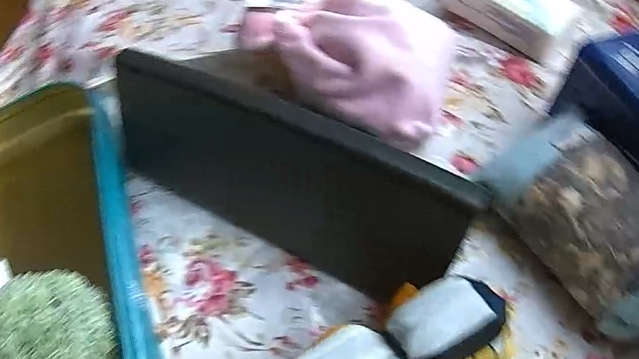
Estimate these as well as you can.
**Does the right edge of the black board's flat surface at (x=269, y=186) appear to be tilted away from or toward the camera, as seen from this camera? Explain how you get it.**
Normal (right, down, forward): x=-0.49, y=0.50, z=-0.71
Result: toward the camera

